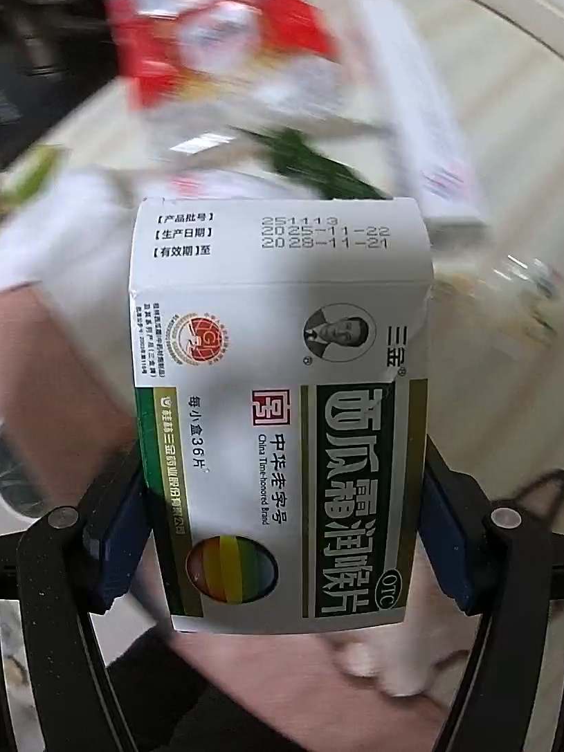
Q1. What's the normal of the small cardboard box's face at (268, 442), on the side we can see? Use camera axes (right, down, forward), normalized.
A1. x=0.01, y=0.17, z=-0.99

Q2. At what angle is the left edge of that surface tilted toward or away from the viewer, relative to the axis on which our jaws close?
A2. 1° toward

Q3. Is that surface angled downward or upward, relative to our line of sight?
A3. down

